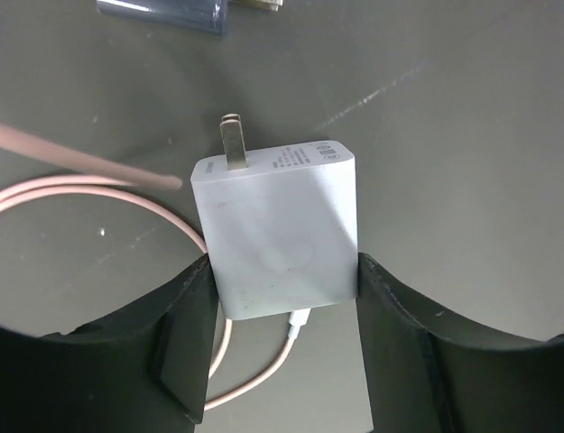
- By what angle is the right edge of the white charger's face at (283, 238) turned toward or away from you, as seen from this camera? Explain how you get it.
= Normal (right, down, forward): [0.08, 0.39, -0.92]
Result: 6° away from me
